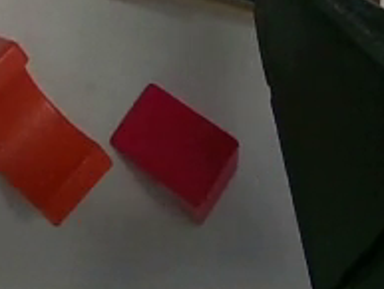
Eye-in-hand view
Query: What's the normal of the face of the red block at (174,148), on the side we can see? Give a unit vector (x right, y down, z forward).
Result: x=-0.03, y=-0.25, z=-0.97
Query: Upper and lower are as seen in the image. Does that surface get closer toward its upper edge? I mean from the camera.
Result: No.
